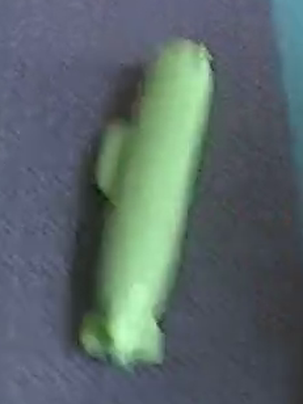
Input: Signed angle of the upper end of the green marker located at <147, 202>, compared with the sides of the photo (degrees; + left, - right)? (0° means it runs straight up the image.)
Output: -12
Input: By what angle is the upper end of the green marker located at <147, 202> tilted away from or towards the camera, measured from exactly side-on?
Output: 32° away
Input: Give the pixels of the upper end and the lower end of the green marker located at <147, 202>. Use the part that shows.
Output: <186, 40> and <116, 366>
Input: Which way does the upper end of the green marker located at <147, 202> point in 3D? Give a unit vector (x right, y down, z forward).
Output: [0.17, -0.84, 0.51]
